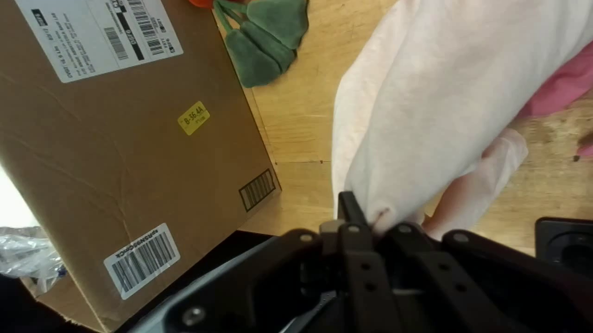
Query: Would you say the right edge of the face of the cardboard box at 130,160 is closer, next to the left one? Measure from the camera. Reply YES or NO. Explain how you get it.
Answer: Normal (right, down, forward): x=0.79, y=-0.09, z=-0.60
Result: NO
